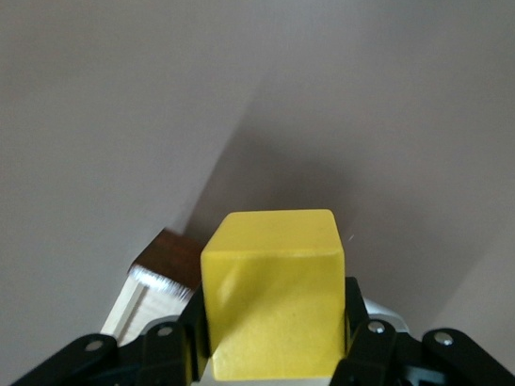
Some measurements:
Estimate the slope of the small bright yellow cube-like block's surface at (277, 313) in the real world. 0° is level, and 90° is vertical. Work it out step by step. Normal (right, down, forward): x=-0.16, y=0.22, z=-0.96
Up: x=-0.11, y=0.33, z=-0.94
Result: 7 degrees
